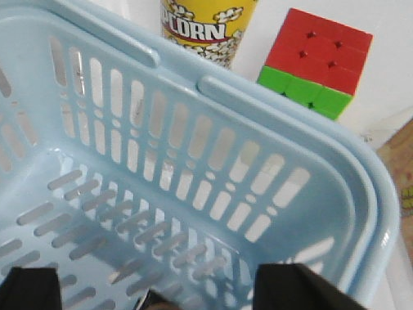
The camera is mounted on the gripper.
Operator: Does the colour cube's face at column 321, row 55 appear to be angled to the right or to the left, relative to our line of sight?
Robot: Right.
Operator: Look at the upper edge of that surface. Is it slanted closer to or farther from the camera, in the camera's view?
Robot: Farther.
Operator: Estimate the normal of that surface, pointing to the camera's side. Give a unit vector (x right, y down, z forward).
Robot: x=0.16, y=-0.49, z=-0.86
